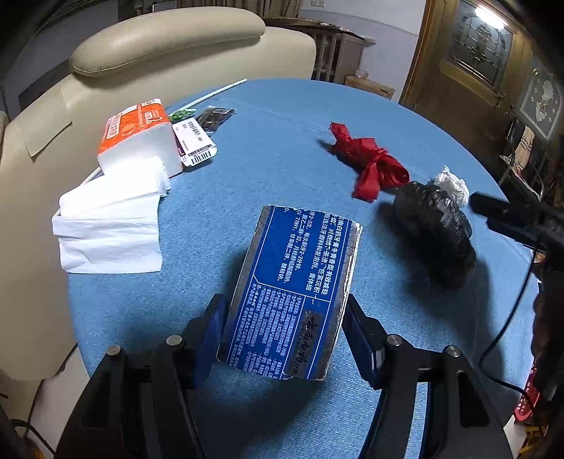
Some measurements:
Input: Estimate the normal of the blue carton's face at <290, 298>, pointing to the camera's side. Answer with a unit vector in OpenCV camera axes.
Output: x=-0.16, y=-0.48, z=-0.86
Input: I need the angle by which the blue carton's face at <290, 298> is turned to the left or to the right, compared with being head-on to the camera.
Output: to the left by 7 degrees
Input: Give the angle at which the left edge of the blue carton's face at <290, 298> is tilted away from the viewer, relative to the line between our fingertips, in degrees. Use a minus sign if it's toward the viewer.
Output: 10
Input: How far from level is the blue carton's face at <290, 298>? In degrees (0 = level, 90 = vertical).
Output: 16 degrees
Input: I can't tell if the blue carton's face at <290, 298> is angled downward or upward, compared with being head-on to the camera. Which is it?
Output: upward
